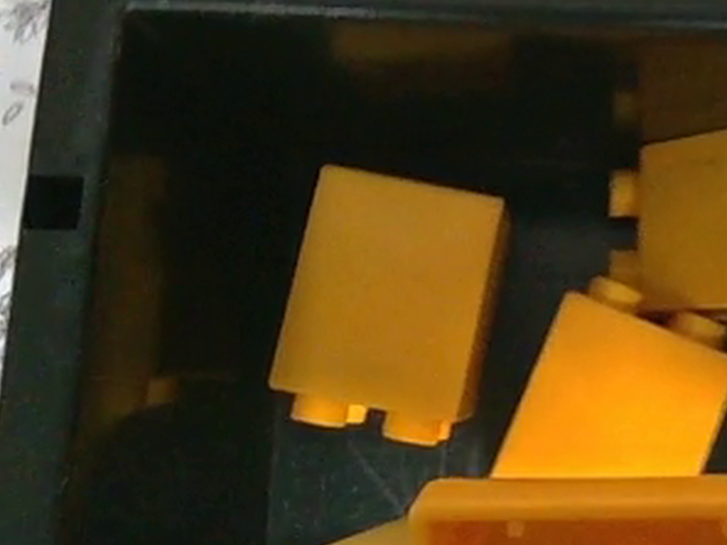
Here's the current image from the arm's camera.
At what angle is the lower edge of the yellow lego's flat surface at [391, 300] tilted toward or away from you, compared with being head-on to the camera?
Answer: Toward me by 3 deg
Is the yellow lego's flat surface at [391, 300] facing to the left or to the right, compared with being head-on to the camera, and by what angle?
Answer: To the left by 9 deg
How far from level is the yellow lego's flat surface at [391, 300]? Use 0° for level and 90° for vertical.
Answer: 2 deg
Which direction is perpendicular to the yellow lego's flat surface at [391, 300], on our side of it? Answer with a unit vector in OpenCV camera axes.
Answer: [-0.18, -0.09, -0.98]
